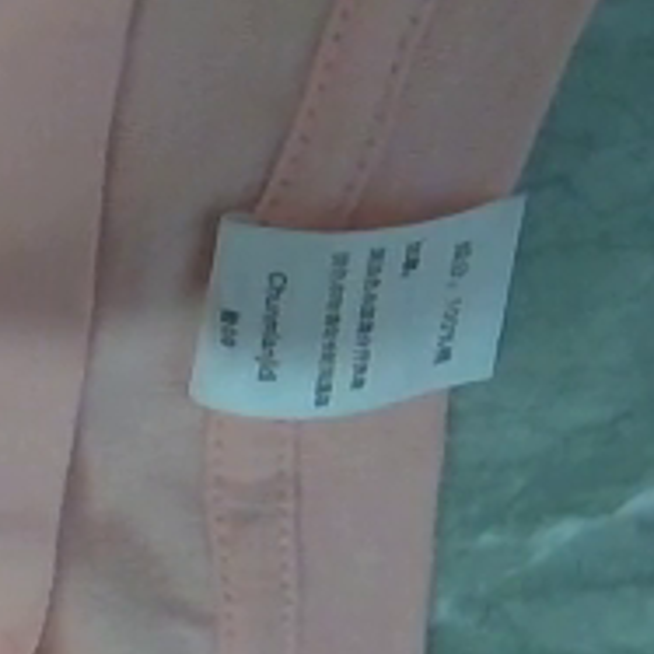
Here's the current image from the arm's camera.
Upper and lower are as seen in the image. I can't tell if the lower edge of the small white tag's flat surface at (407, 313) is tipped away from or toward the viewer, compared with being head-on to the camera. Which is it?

away from the viewer

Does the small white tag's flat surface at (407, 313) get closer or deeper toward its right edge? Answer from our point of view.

deeper

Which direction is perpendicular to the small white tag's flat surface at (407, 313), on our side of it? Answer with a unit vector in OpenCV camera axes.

[0.49, 0.43, -0.76]

